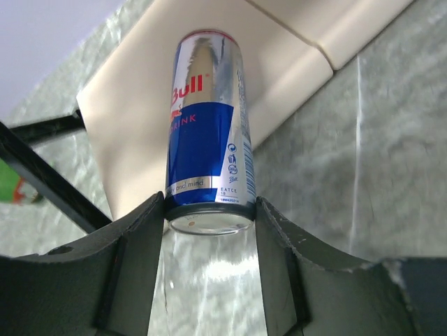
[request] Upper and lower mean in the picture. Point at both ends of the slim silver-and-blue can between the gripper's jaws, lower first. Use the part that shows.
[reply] (209, 235) and (212, 29)
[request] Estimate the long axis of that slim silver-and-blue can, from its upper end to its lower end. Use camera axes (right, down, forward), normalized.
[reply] [0.01, 0.90, -0.45]
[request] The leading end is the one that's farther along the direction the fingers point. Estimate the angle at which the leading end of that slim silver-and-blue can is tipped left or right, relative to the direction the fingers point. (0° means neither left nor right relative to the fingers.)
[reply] Left by 1 degree.
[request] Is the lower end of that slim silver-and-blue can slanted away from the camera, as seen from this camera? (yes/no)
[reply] No.
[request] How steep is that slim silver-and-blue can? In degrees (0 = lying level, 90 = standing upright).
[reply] 6 degrees.
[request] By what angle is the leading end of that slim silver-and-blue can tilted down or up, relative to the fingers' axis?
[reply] Up by 13 degrees.
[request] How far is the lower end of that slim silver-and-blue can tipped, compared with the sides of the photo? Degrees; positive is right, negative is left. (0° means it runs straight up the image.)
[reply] -1
